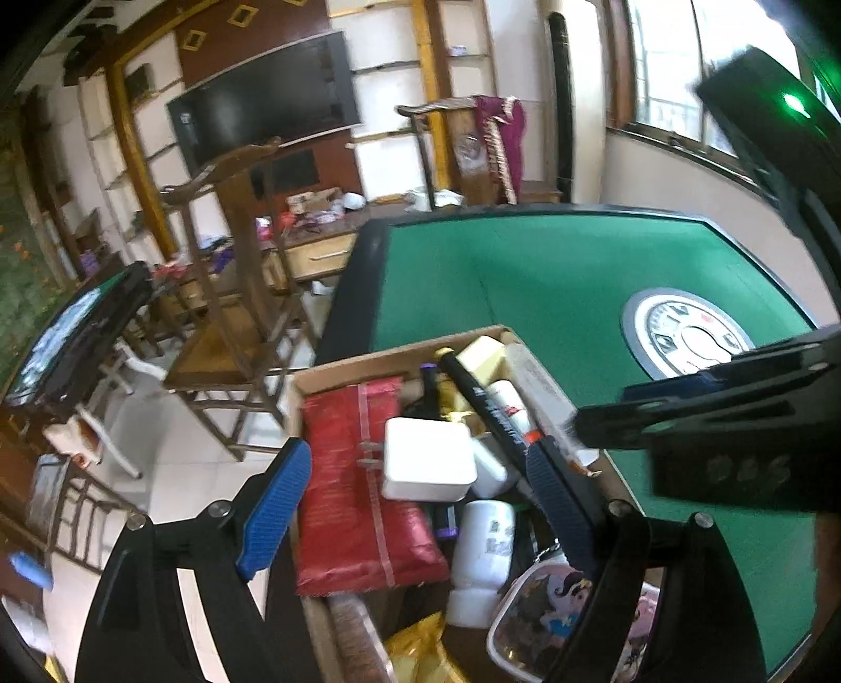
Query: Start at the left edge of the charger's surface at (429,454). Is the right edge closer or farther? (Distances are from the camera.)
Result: farther
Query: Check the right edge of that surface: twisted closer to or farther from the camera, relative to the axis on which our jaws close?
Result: farther
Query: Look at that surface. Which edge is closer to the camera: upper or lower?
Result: lower
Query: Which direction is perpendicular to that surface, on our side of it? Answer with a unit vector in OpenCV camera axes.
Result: x=0.22, y=-0.76, z=-0.61
